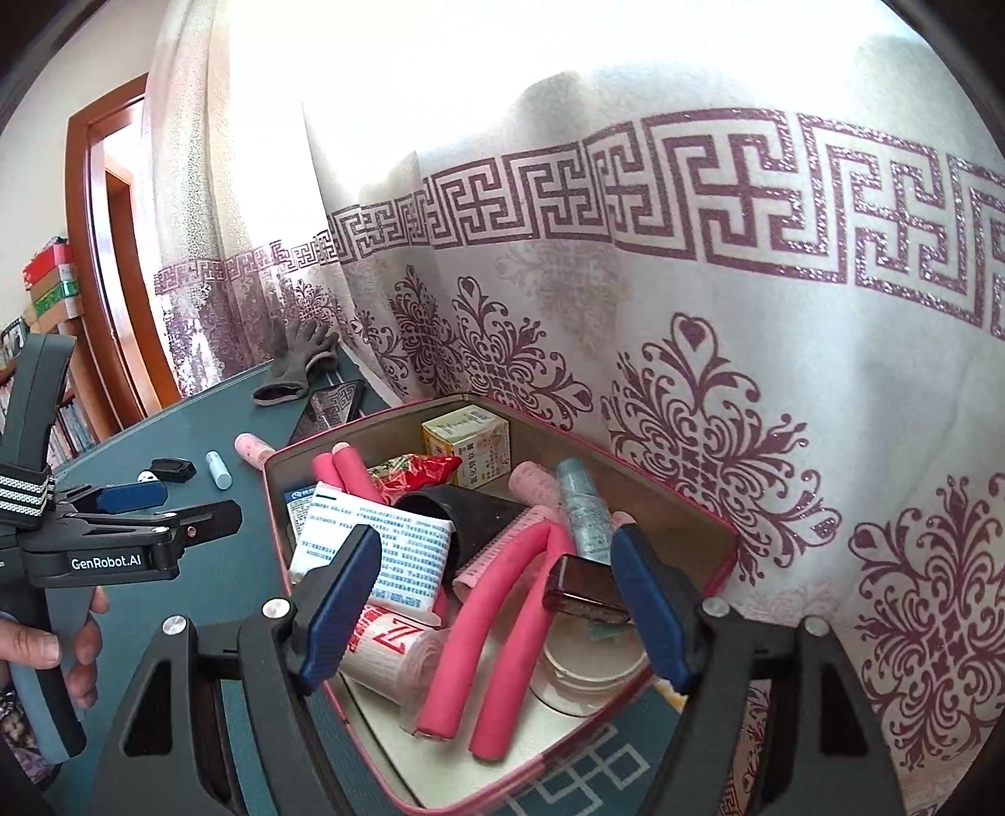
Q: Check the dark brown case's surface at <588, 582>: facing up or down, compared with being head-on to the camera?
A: Up
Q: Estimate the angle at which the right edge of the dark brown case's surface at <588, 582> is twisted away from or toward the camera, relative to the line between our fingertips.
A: 11° away
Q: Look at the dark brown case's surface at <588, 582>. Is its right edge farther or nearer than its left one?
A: Farther
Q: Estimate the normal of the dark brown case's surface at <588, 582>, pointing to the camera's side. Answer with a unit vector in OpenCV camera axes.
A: x=0.21, y=-0.59, z=-0.78
